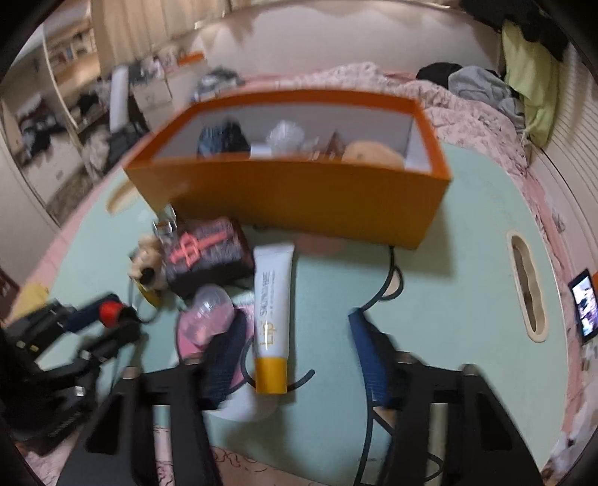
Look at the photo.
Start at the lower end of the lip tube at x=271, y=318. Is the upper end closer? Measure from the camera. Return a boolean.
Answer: false
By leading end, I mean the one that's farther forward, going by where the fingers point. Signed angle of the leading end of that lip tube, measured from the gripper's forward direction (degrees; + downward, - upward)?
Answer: -40
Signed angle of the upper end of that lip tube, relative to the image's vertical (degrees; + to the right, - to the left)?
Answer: 2
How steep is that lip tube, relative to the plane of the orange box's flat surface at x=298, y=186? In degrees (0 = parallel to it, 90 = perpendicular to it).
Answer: 74 degrees
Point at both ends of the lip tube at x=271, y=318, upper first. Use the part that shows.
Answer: x=275, y=242 and x=270, y=394
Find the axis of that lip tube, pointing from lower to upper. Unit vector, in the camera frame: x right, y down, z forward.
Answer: (-0.02, -0.79, 0.61)
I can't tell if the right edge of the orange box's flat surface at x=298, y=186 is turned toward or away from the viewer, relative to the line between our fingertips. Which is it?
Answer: toward the viewer
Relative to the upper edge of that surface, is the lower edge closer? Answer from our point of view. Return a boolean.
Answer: false
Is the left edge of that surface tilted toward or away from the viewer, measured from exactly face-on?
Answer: away from the viewer
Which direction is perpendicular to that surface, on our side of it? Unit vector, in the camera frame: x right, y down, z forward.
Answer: (-0.23, 0.83, -0.51)
